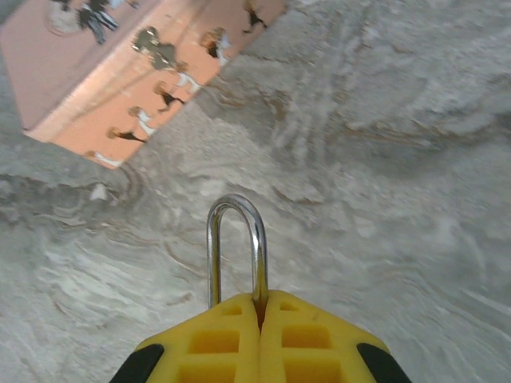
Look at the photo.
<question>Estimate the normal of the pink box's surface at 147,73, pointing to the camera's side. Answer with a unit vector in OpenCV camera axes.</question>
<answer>x=0.55, y=0.71, z=-0.45</answer>
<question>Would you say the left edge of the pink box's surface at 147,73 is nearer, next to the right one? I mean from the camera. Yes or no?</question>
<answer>yes</answer>
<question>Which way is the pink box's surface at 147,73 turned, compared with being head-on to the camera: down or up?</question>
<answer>down</answer>
